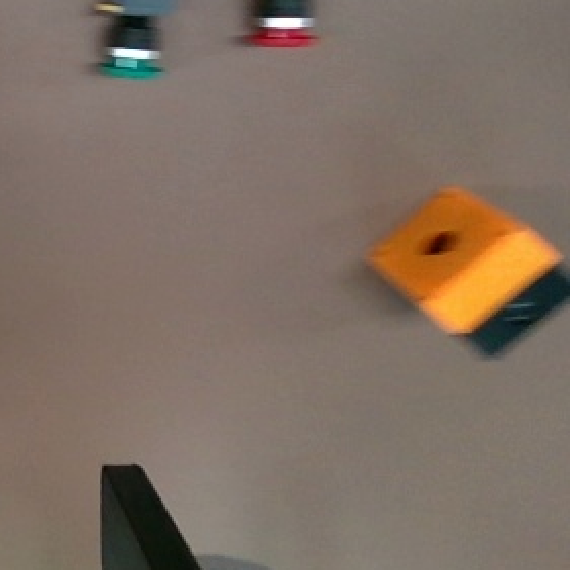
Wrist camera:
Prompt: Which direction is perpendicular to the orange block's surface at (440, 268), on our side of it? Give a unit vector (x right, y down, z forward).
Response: x=-0.61, y=-0.56, z=-0.56

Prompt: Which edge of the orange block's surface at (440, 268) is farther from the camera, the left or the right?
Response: the left edge

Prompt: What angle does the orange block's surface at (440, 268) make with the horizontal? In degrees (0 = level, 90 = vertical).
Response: 90 deg

